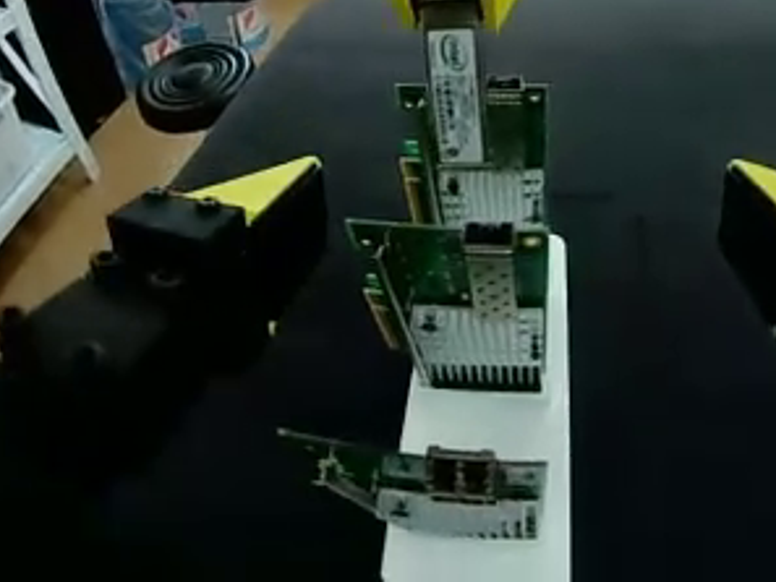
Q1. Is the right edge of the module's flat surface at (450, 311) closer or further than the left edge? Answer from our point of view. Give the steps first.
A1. Normal (right, down, forward): (-0.23, 0.80, -0.56)
Result: Closer

